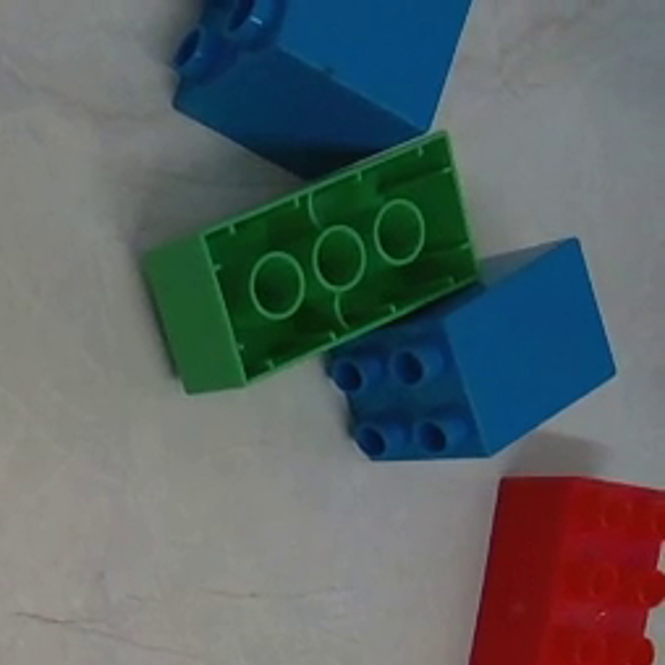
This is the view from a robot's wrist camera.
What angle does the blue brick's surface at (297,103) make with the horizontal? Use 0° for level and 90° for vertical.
89 deg

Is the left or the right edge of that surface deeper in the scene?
left

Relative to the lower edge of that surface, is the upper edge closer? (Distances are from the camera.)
yep

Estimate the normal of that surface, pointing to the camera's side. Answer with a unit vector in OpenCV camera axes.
[-0.23, 0.90, -0.37]

